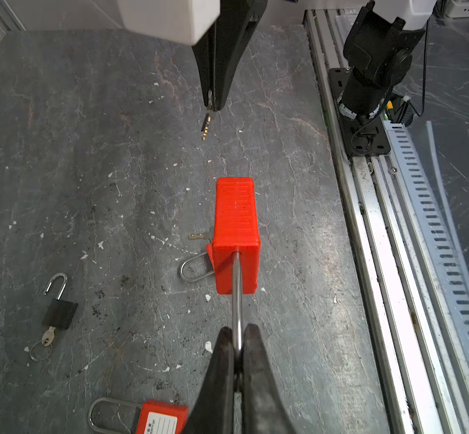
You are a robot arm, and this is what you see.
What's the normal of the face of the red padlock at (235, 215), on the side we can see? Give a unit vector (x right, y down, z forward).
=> (-0.07, -0.65, -0.76)
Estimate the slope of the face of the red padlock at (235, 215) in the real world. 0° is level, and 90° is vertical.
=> 16 deg
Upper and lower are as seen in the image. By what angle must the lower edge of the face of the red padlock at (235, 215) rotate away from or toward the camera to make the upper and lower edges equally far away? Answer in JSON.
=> {"turn": "away", "degrees": 41}
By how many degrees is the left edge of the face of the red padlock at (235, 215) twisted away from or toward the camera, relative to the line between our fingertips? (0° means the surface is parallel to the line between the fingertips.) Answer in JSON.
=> {"direction": "away", "degrees": 3}
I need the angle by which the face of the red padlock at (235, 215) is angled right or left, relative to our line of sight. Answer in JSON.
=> {"direction": "left", "degrees": 5}
